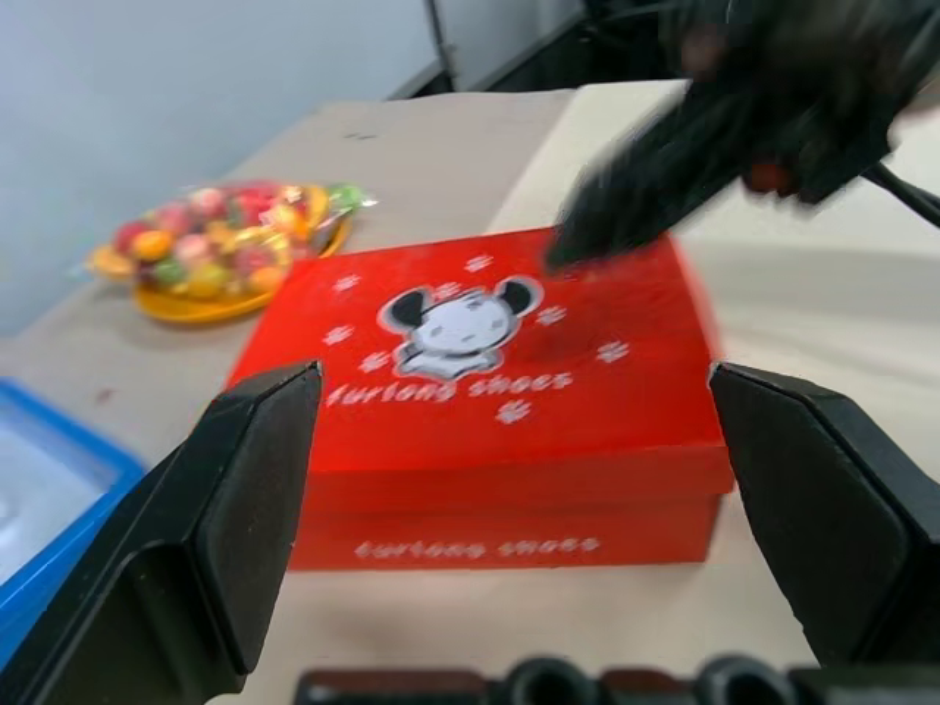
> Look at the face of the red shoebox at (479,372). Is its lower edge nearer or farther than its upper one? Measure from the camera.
nearer
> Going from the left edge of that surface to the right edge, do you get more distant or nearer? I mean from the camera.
nearer
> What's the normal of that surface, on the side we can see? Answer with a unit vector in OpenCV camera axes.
[-0.22, -0.74, -0.64]
